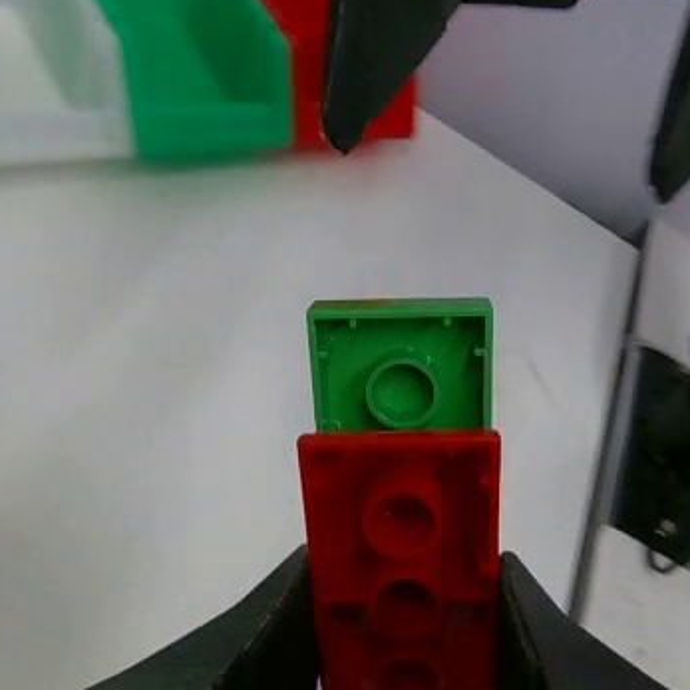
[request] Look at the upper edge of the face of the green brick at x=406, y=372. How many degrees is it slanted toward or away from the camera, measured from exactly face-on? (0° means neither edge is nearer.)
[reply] Toward by 6°
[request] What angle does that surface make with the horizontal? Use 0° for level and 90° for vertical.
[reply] 49°
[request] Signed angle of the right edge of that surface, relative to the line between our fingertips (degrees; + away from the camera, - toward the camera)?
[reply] 1
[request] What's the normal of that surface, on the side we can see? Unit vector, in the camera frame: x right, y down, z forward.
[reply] [-0.10, 0.07, -0.99]
